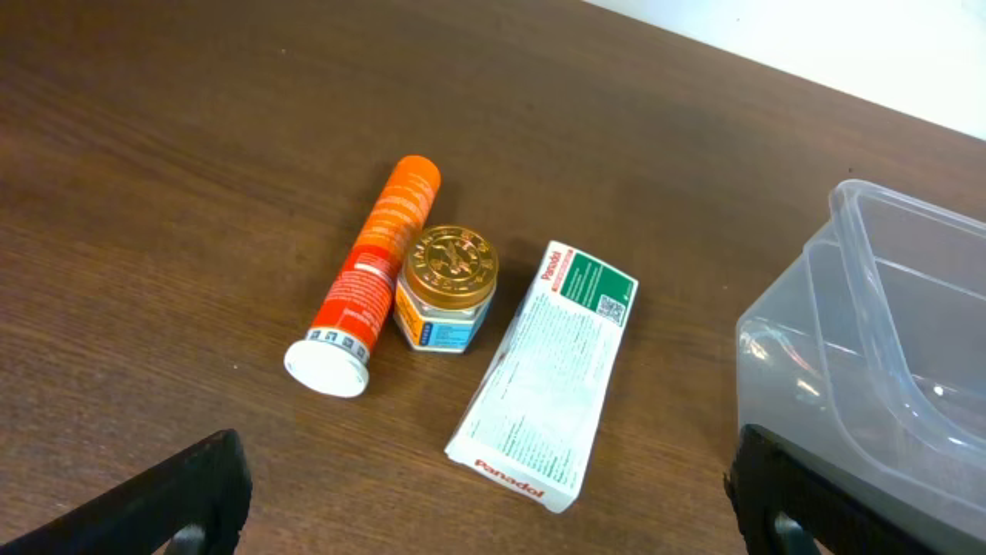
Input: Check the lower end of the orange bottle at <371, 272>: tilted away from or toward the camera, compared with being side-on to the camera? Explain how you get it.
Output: Ends: lower <318, 391>; upper <423, 157>
Axis, upper to lower (right, down, forward): x=-0.16, y=0.73, z=-0.67
Result: toward the camera
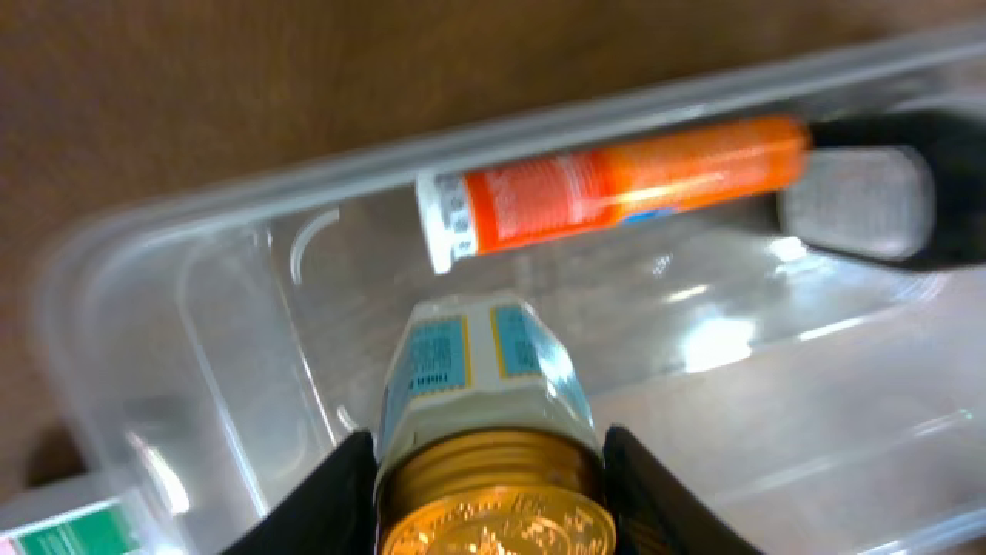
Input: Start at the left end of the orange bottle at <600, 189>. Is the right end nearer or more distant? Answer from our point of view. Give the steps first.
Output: Ends: right <809, 147>; left <422, 225>
Axis, left to right (right, down, forward): x=0.96, y=-0.22, z=0.16
Result: more distant
